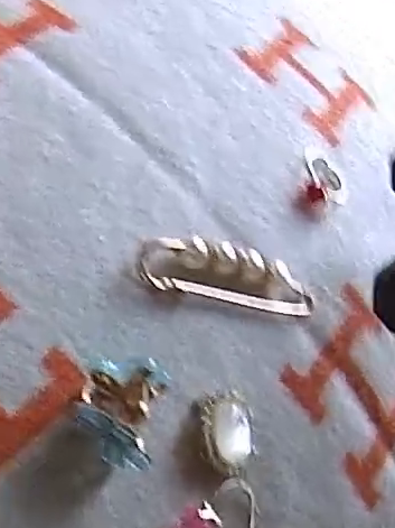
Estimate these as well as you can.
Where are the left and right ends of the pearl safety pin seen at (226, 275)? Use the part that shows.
(138, 254) and (314, 299)
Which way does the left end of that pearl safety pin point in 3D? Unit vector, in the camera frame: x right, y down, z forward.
x=-0.87, y=-0.17, z=-0.46
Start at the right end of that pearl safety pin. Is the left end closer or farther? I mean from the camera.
Closer.
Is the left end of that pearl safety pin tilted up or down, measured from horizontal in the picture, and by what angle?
14° up.
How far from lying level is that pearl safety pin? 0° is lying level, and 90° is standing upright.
1°.
